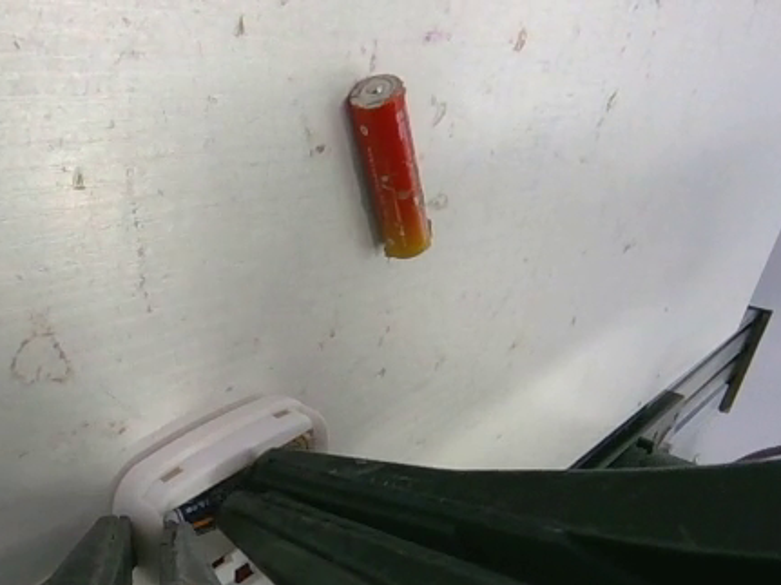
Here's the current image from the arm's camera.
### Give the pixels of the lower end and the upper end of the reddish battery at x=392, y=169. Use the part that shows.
x=411, y=257 and x=371, y=77

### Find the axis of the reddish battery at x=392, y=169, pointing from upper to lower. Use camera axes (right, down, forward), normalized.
[0.19, 0.69, 0.70]

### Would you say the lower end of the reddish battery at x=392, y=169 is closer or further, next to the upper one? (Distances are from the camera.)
further

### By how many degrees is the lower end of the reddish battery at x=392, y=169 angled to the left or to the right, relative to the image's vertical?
13° right

